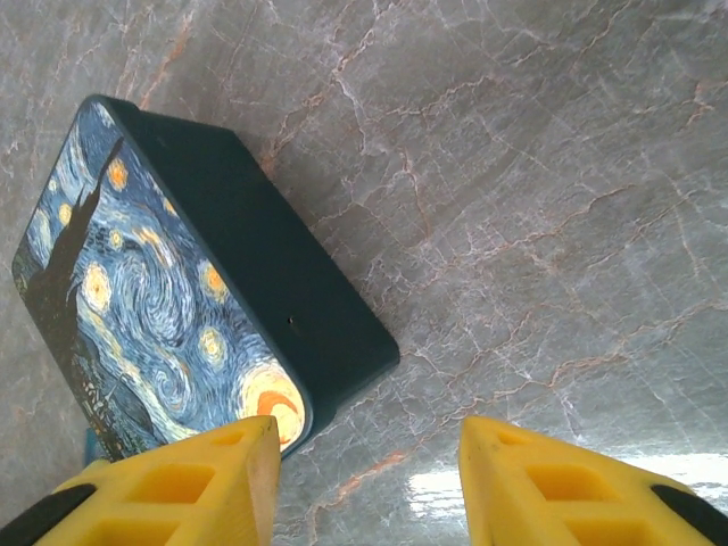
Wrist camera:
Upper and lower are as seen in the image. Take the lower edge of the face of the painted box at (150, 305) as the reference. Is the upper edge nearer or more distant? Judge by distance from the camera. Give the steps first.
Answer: Normal (right, down, forward): x=-0.49, y=0.12, z=-0.87
Result: Nearer
